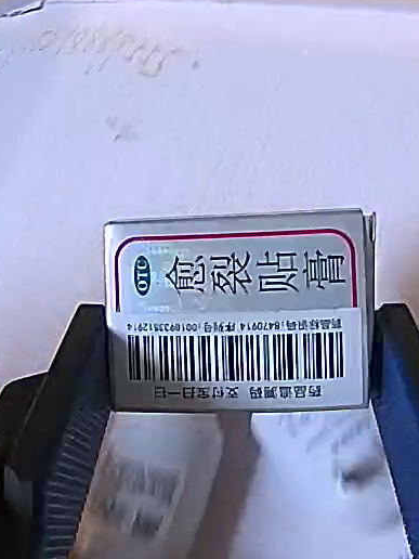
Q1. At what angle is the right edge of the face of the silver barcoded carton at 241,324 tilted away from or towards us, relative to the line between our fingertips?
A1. Towards by 8 degrees

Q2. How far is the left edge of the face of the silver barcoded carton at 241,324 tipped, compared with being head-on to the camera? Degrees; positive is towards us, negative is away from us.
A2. -7

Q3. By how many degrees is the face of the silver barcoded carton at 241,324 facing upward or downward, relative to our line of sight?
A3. Down by 6 degrees

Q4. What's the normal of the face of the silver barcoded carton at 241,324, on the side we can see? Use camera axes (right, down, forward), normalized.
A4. x=-0.16, y=0.04, z=-0.99

